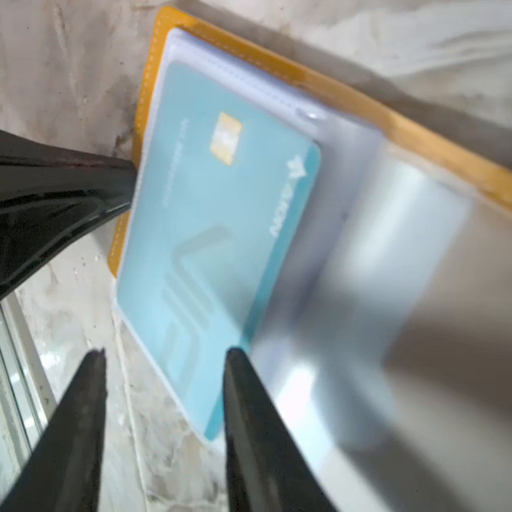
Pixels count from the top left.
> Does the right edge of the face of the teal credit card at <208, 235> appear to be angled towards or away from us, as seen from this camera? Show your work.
Normal (right, down, forward): x=-0.66, y=0.20, z=-0.72
Result: towards
